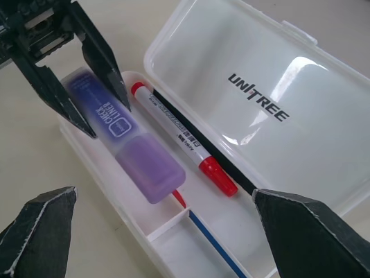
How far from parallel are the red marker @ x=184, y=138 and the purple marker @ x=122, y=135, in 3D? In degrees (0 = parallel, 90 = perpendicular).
3 degrees
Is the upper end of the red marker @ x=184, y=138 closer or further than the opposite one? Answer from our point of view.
further
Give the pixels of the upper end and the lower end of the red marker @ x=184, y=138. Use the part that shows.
x=134, y=84 and x=234, y=194
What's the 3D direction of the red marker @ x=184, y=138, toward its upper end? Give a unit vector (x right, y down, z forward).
[-0.61, -0.66, 0.44]
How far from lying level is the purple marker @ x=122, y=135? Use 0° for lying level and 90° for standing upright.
0 degrees
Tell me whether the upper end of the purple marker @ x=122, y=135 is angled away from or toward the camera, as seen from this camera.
away
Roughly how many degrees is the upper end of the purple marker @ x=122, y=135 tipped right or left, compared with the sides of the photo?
39 degrees left
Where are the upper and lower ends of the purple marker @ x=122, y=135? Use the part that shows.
x=71, y=72 and x=170, y=193
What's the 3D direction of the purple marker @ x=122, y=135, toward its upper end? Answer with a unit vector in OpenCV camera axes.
[-0.63, -0.67, 0.39]
